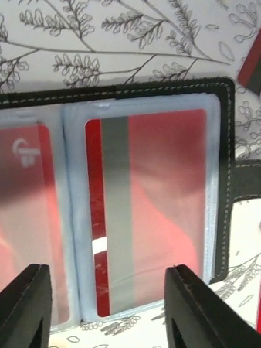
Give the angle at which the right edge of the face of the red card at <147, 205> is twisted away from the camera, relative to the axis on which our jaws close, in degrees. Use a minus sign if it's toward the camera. 21
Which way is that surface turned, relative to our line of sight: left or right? Right
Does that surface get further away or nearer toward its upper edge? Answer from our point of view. Nearer
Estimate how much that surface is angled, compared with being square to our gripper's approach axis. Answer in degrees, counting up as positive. 11
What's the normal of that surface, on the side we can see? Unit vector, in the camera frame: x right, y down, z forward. (0.41, 0.25, -0.88)
